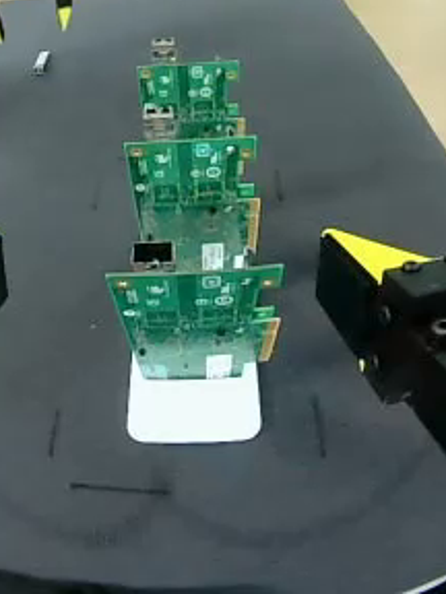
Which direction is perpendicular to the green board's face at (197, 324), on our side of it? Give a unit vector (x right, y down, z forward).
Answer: x=0.06, y=0.86, z=-0.50
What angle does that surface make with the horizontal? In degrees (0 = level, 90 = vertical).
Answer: 89 deg
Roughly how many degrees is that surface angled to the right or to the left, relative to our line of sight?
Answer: 3 deg right
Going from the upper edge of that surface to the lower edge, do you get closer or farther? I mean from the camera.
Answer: farther
